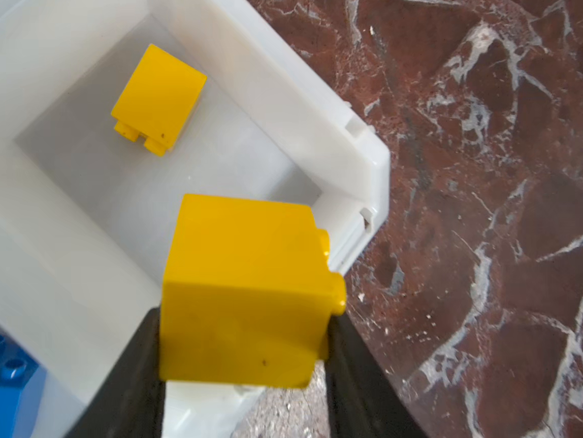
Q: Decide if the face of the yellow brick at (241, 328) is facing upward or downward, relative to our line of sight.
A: downward
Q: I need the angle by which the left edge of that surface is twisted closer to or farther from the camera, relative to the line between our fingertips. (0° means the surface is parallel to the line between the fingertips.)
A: closer to the camera by 3°
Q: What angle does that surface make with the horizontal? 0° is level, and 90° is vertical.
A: 28°
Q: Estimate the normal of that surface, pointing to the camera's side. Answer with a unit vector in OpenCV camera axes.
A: (0.17, 0.54, -0.82)
